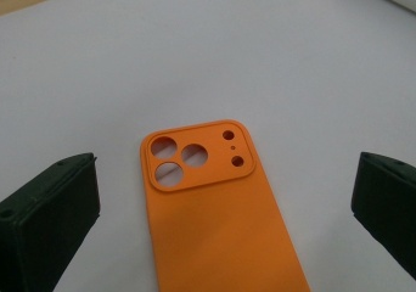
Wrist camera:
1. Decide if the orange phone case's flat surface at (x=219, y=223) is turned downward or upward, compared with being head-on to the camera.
Upward
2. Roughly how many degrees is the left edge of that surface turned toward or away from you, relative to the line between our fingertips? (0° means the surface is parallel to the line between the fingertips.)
Toward me by 2°
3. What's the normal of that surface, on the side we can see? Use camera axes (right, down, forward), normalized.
(0.06, -0.48, -0.87)
